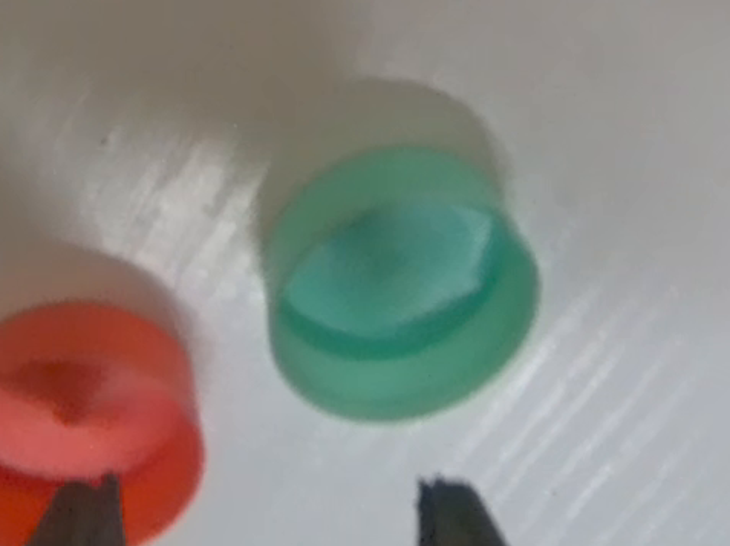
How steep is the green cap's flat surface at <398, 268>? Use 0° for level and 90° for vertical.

1 degree

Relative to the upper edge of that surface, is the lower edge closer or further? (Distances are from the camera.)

further

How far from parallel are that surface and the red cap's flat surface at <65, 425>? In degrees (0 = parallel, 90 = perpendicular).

1 degree

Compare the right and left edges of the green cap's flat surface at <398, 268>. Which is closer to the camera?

left

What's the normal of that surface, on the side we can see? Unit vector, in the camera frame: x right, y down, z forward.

[0.20, 0.65, -0.74]

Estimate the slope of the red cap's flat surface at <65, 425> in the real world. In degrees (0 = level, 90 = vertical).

1 degree

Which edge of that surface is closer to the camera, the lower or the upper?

upper

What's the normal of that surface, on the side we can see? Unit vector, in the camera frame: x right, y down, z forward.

[0.21, 0.64, -0.74]

